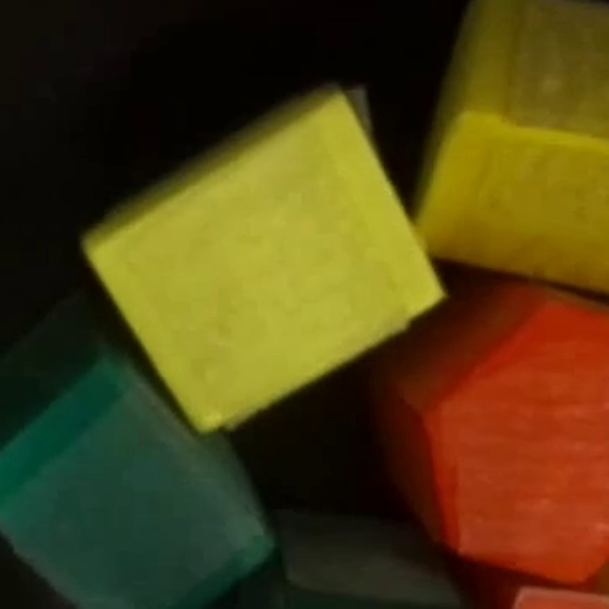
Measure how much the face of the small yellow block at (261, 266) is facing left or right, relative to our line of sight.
9° right.
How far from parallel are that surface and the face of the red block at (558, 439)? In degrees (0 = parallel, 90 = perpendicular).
4°.
